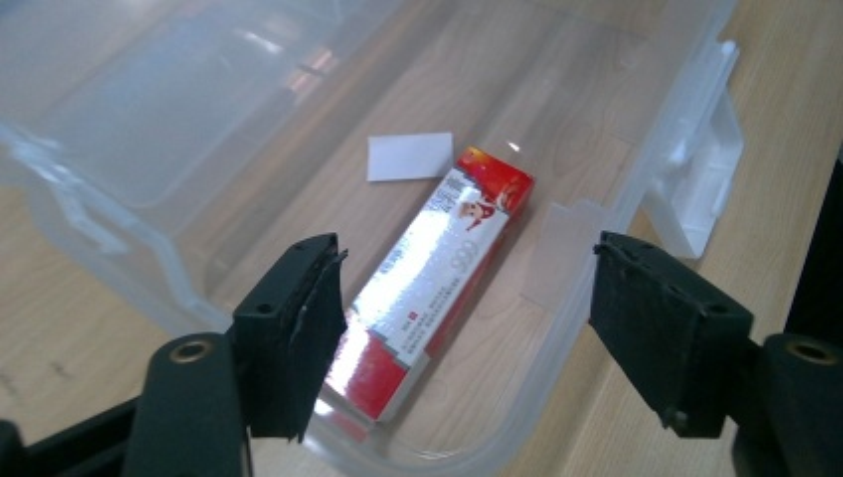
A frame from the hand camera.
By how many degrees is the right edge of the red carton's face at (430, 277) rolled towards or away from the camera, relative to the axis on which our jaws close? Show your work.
Normal (right, down, forward): (-0.03, -0.45, -0.89)
Line between the fingertips: (1.00, 0.01, 0.00)
Result: Towards by 2 degrees

